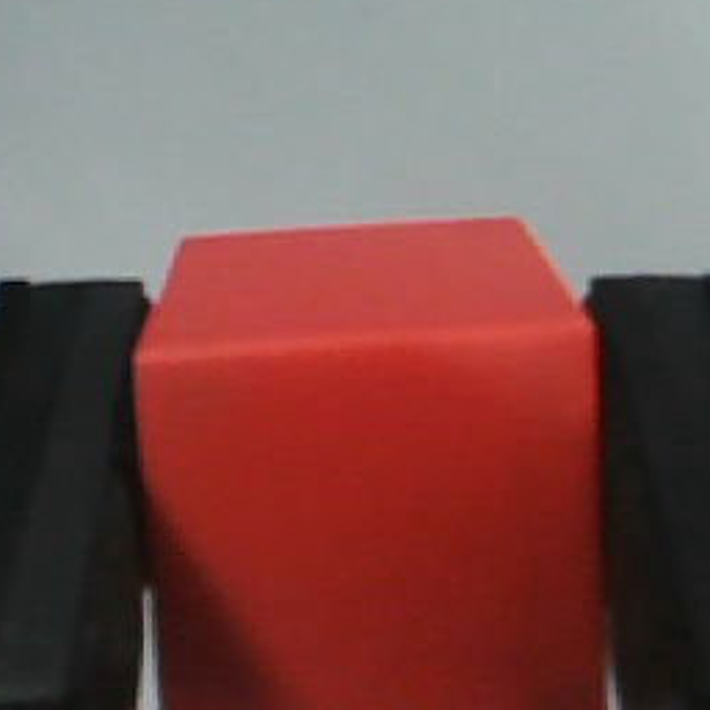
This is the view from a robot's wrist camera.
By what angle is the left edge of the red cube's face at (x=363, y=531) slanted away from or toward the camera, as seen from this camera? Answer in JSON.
{"direction": "toward", "degrees": 3}

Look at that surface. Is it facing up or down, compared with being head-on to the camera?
down

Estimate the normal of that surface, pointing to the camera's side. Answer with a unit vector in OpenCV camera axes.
[0.04, 0.50, -0.87]

